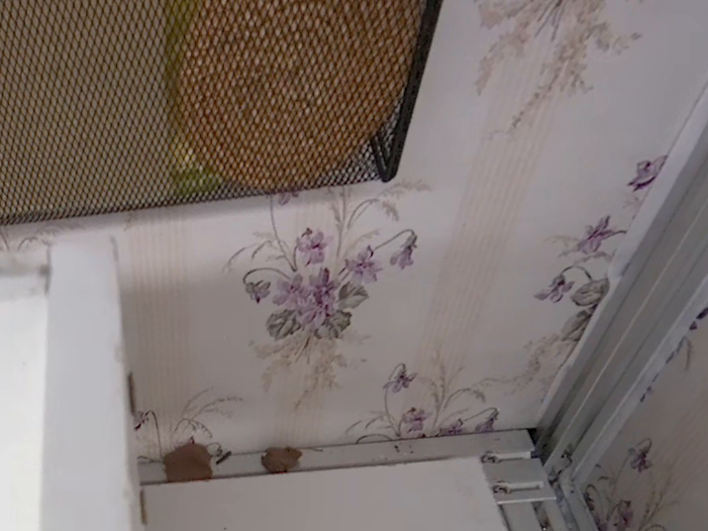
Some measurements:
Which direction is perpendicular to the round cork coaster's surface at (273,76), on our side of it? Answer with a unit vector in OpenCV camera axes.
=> [0.22, 0.63, -0.74]
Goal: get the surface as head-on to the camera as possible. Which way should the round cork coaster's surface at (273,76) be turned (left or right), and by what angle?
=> turn it 11° left
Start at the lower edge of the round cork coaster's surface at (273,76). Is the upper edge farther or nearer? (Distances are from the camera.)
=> nearer
